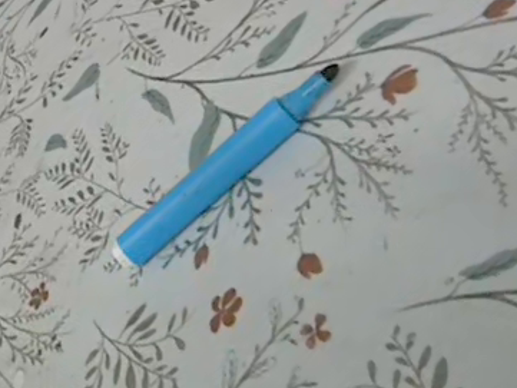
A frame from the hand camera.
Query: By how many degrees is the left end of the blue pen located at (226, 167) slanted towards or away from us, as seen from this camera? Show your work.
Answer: Ends: left (120, 261); right (338, 67)
Axis, right to left (right, down, forward): [-0.74, 0.63, 0.23]
Result: 14° away
